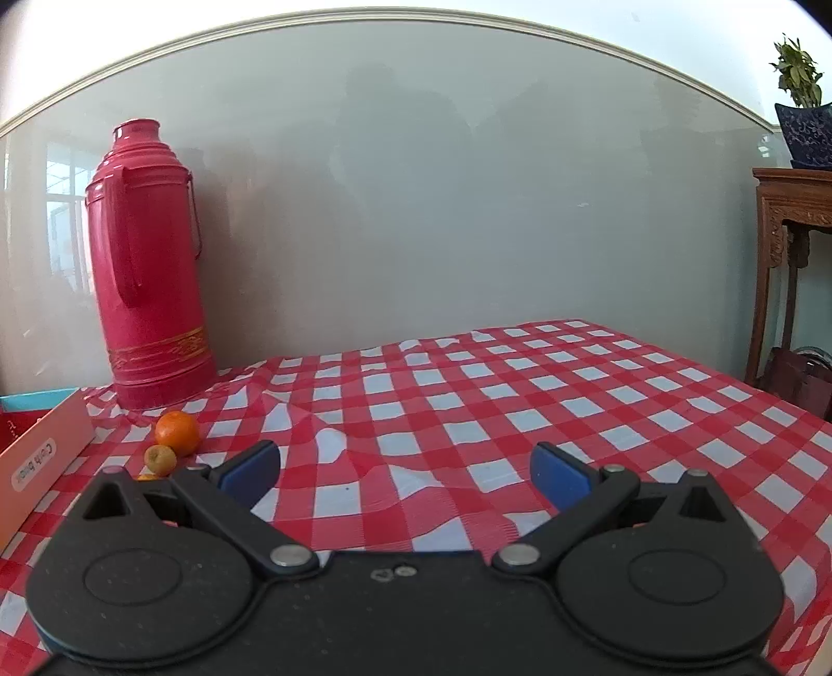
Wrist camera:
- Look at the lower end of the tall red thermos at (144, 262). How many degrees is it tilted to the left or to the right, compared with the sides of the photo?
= 7° right.
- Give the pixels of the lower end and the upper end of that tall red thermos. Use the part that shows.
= (173, 404) and (138, 118)
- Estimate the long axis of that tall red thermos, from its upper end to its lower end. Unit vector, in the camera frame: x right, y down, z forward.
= [0.03, 0.95, 0.30]
